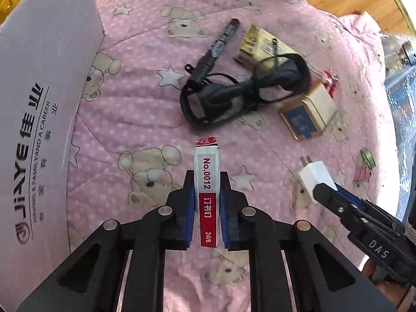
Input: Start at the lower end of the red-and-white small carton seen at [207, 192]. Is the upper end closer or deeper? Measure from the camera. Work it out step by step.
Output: Ends: upper [205, 137]; lower [209, 247]
Axis, lower to upper (right, down, forward): [-0.04, -0.99, -0.13]
Result: closer
